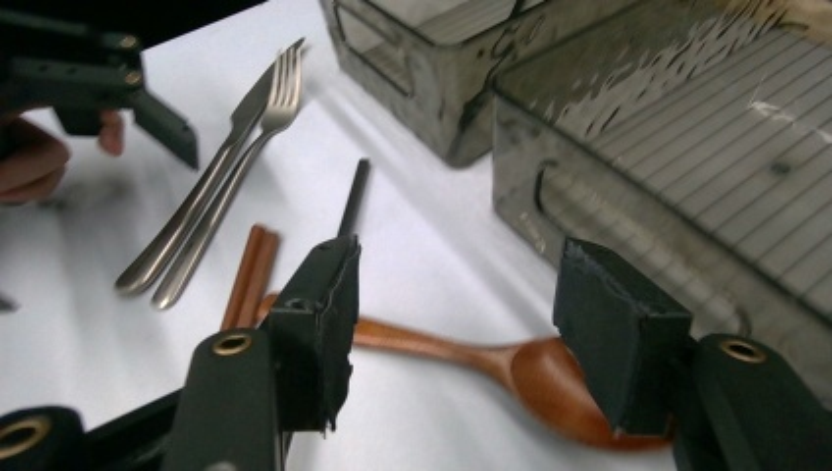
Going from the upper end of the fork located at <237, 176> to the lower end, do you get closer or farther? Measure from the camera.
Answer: closer
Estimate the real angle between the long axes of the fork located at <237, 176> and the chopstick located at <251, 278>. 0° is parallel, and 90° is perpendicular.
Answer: 10°
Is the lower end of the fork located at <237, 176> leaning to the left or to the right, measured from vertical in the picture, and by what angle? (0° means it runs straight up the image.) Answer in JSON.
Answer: {"direction": "left", "degrees": 31}
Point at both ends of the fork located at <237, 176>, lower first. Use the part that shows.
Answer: <160, 307> and <312, 53>
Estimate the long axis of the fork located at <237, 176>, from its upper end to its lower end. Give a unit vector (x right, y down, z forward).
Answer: x=-0.23, y=0.82, z=-0.53
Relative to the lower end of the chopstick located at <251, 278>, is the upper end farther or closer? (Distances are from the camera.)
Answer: farther
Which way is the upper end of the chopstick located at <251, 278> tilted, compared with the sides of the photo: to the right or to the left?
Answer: right
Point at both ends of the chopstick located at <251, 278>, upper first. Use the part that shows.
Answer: <268, 227> and <235, 331>
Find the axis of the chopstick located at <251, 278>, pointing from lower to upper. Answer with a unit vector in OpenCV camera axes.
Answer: x=0.05, y=-0.81, z=0.58
